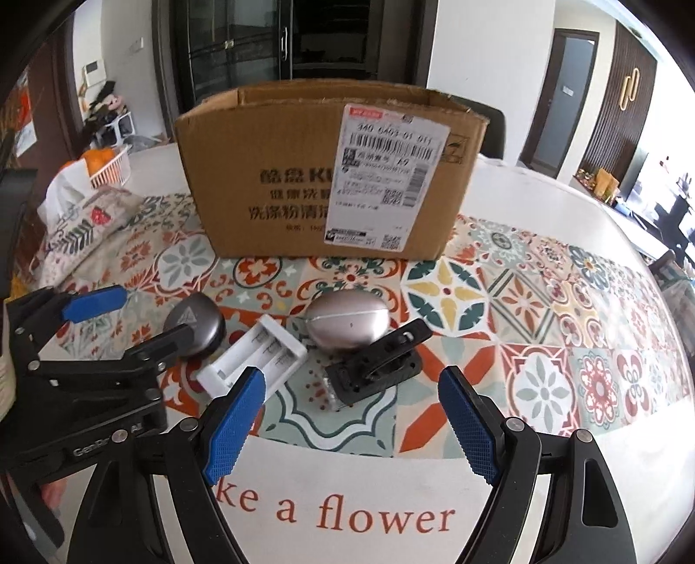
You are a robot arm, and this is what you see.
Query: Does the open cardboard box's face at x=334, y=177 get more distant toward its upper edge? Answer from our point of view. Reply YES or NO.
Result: NO
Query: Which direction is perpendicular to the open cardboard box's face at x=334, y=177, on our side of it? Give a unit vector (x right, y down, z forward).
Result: (-0.01, 0.76, -0.65)
